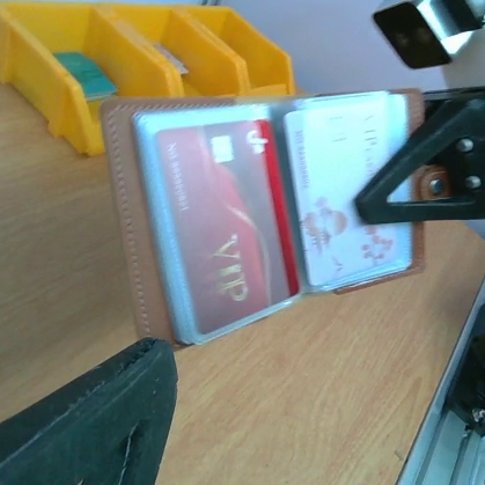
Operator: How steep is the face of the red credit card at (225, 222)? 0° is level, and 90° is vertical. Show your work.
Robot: Normal (right, down, forward): x=0.41, y=0.10, z=-0.91
Up: x=0.34, y=-0.62, z=-0.71
Result: 44 deg
